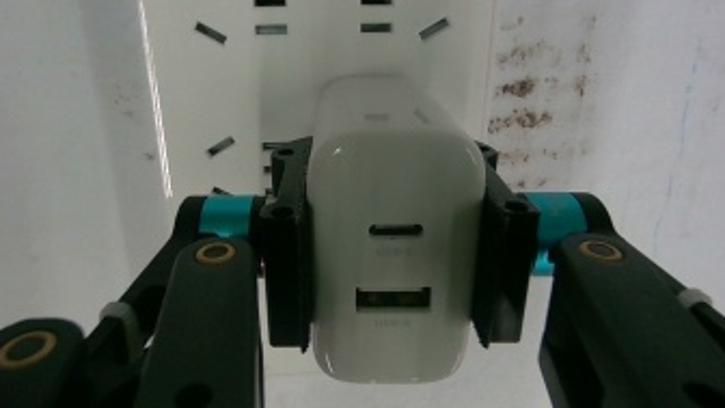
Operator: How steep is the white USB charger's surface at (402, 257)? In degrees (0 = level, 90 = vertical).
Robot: 4°
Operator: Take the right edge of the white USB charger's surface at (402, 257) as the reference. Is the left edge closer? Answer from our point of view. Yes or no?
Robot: yes
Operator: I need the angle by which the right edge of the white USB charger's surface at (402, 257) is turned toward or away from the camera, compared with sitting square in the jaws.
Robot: 1° away from the camera
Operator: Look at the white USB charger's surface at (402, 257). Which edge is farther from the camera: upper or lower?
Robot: the lower edge
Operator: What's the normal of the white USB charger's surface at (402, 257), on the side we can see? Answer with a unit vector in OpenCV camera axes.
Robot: x=0.09, y=0.39, z=-0.92
